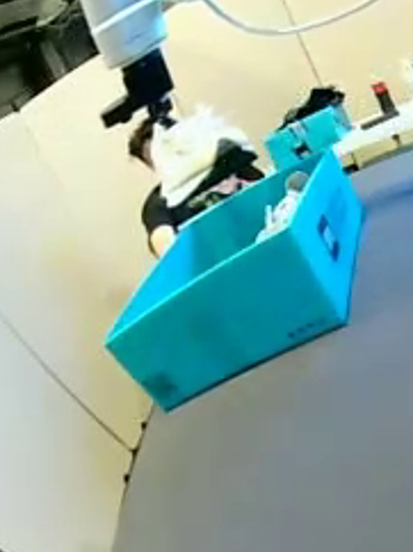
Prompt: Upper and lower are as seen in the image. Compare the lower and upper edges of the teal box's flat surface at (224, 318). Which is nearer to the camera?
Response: The upper edge.

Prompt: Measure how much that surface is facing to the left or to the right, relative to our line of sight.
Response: 15 deg to the left.

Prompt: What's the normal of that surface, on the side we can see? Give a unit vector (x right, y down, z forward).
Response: [-0.26, 0.50, -0.82]

